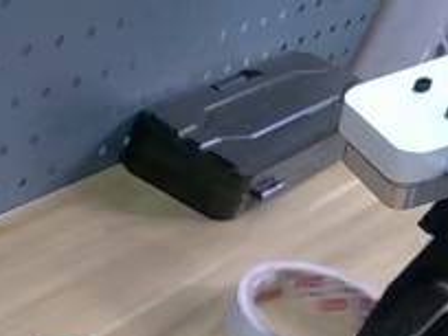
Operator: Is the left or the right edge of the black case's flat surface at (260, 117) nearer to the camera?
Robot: Left
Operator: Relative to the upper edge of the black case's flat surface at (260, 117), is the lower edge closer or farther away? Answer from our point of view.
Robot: Closer
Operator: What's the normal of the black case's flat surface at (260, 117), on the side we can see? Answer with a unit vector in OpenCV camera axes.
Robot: [0.38, -0.83, -0.40]
